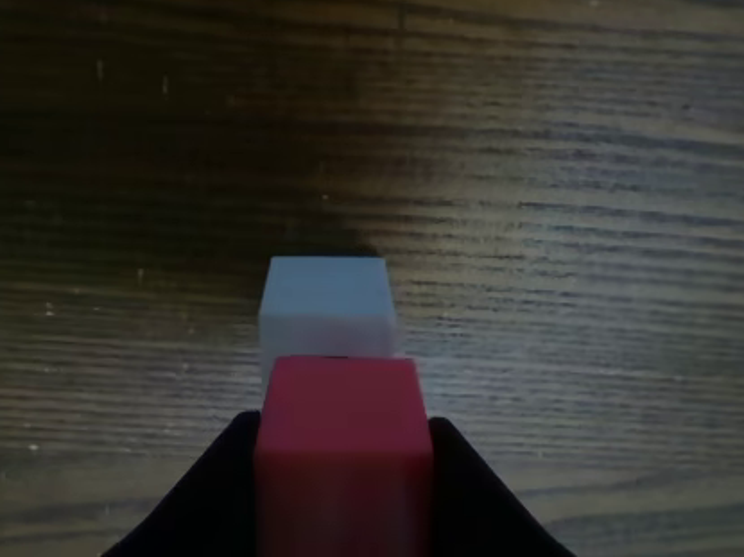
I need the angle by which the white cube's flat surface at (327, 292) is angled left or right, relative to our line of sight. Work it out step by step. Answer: Normal (right, down, forward): x=0.08, y=-0.85, z=-0.53
Result: Right by 4°.
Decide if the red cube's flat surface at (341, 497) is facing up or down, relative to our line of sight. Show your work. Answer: Normal (right, down, forward): x=0.09, y=0.13, z=-0.99
Result: Down.
